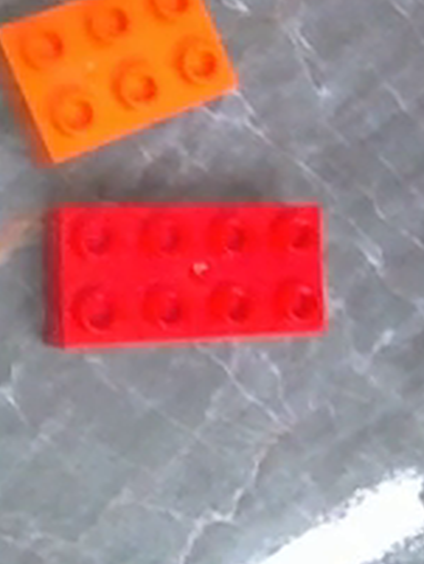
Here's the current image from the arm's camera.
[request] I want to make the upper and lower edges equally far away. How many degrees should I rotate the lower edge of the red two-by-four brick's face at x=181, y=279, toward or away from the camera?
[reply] Turn it 2 degrees away from the camera.
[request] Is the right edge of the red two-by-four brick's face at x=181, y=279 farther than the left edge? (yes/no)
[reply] Yes.
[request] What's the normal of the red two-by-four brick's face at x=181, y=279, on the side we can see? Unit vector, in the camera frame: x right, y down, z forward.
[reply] (0.32, -0.03, -0.95)
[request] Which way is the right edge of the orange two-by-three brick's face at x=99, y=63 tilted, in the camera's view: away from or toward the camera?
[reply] Away.
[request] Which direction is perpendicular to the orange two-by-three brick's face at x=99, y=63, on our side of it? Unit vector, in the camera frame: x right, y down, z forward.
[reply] (0.31, -0.01, -0.95)
